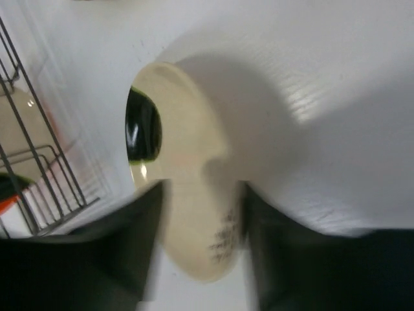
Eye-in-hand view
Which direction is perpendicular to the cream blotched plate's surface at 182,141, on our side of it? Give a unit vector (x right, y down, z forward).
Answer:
(-0.50, 0.30, -0.81)
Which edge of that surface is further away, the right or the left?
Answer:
Left.
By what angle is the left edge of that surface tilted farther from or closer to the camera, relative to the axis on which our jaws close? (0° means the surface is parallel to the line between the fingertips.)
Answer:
Farther by 28 degrees.
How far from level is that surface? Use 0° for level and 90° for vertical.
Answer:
5 degrees.
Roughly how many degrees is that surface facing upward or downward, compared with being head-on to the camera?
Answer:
Down by 18 degrees.
